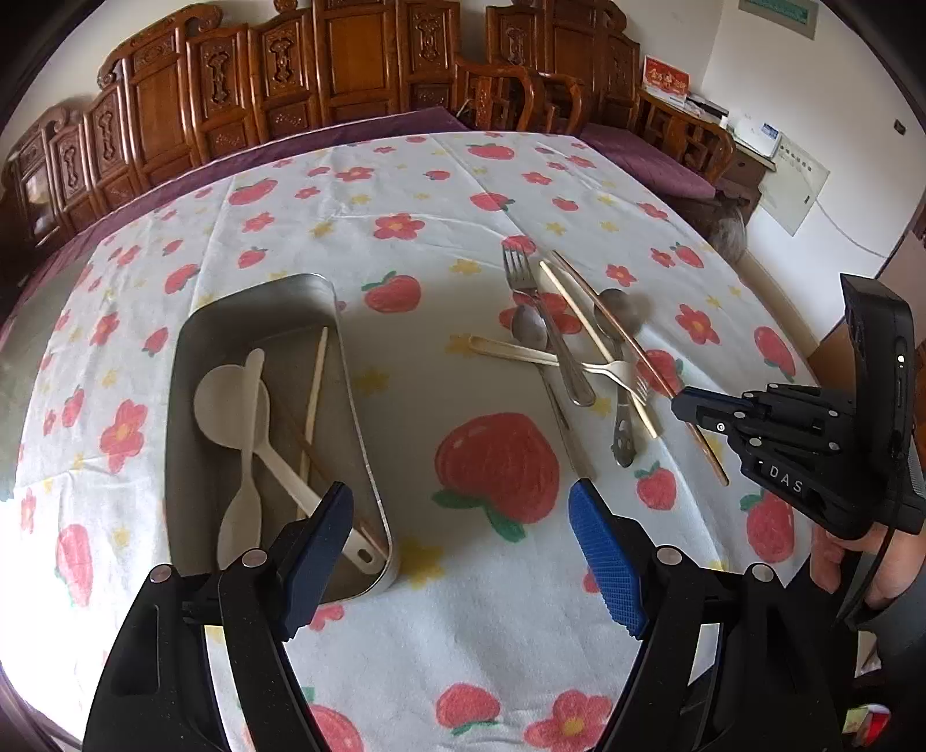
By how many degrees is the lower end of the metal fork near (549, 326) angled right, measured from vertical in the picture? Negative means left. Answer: 28
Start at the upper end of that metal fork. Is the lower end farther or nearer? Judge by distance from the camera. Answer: nearer
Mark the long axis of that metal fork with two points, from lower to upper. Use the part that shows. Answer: (589, 406) and (505, 248)
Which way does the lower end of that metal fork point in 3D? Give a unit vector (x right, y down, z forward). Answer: x=0.19, y=0.75, z=-0.64
